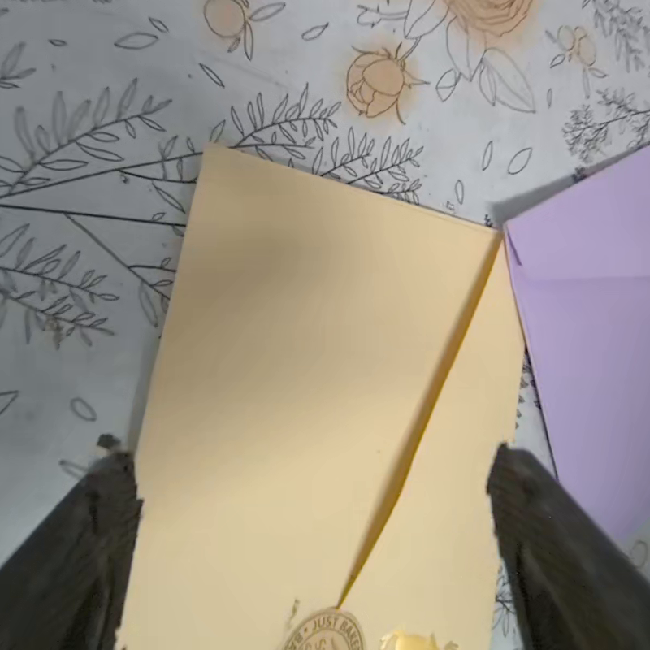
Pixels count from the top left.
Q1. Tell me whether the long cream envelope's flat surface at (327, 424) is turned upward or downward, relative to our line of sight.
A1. down

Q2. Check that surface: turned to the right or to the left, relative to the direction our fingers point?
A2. right

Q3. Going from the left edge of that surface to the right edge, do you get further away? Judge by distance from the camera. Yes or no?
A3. yes

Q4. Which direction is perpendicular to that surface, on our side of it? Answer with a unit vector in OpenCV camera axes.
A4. [0.47, 0.16, -0.87]

